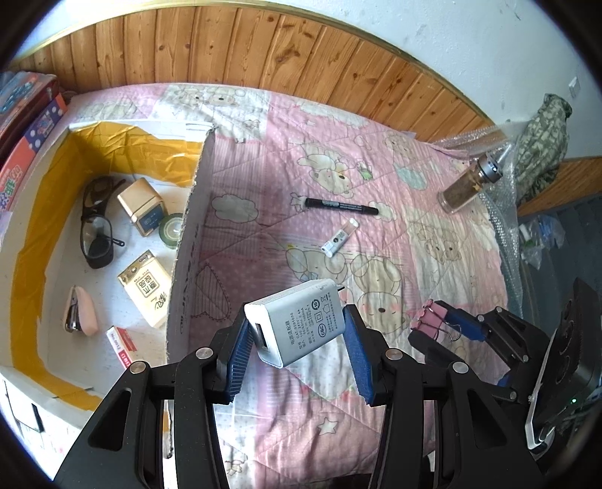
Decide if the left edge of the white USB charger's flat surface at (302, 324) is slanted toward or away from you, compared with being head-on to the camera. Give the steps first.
Normal (right, down, forward): x=0.58, y=-0.23, z=-0.78
Result: Toward
